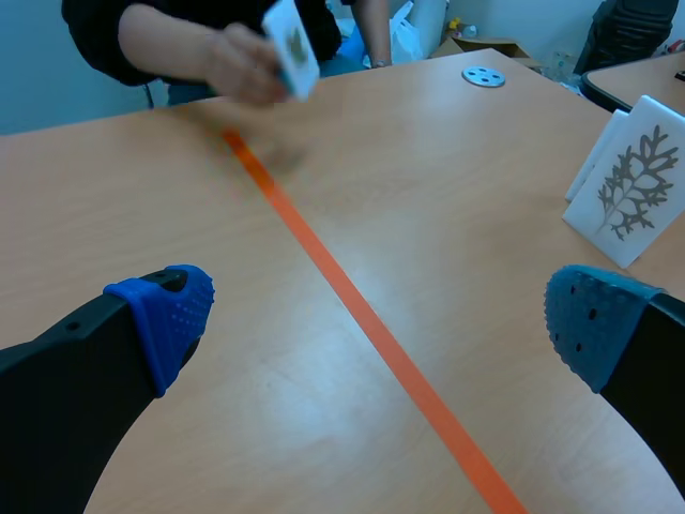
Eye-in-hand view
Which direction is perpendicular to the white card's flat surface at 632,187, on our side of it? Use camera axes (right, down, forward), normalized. (-0.89, 0.28, -0.37)
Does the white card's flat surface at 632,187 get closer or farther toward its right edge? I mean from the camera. Closer
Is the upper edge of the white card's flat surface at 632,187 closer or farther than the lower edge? Closer
